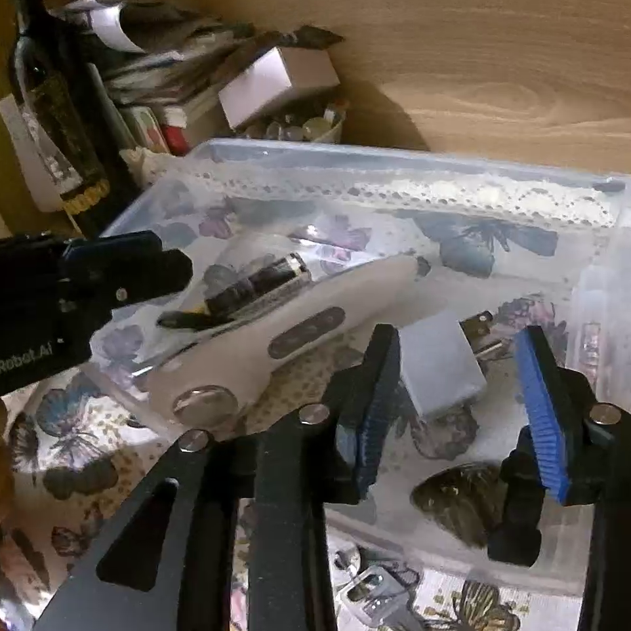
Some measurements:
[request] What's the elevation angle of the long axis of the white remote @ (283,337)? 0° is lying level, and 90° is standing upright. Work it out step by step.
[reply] Ends: right (414,256); left (156,417)
Axis, left to right (right, down, forward): [0.84, -0.51, 0.19]
Up: [-0.29, -0.60, -0.75]
Result: 5°
